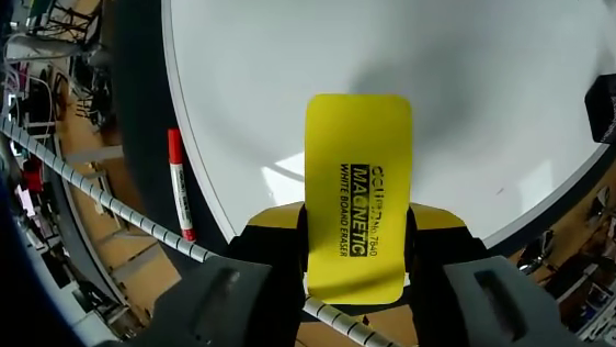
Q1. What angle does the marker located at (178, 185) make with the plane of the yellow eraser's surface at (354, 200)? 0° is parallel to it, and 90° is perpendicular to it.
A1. 10 degrees

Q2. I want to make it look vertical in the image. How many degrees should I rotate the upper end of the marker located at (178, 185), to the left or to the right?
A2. Turn it right by 8 degrees

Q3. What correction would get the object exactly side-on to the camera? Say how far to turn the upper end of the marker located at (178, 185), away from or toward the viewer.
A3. Turn it away from the viewer by 19 degrees

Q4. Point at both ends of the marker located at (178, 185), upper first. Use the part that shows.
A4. (174, 129) and (190, 241)

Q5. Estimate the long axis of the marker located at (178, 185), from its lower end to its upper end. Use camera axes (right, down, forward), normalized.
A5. [0.00, -0.96, -0.27]

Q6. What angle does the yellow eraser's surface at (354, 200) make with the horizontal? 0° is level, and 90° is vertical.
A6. 12 degrees

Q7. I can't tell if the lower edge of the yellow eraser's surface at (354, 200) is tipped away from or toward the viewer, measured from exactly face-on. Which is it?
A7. Away

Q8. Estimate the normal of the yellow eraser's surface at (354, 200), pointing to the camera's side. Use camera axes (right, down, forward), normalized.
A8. [-0.19, 0.09, -0.98]

